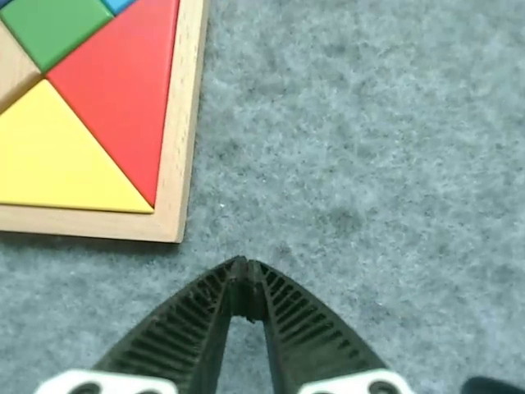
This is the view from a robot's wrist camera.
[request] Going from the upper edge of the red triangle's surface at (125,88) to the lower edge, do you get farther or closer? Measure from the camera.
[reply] closer
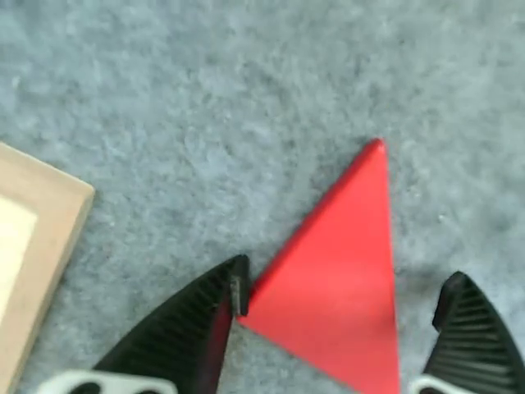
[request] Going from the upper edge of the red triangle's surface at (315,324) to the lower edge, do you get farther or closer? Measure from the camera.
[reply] farther
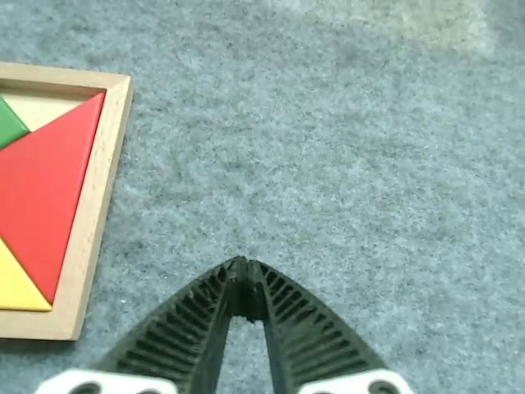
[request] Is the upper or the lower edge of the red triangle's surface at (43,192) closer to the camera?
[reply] lower
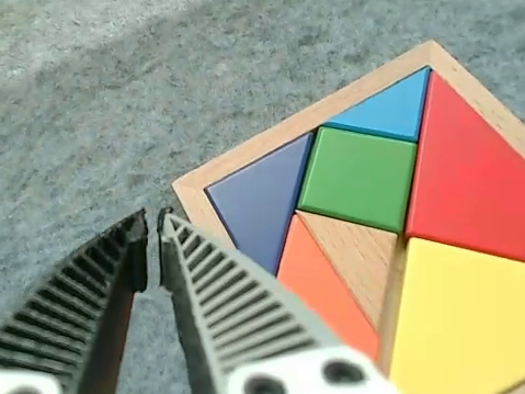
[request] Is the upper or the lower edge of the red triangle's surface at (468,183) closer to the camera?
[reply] lower
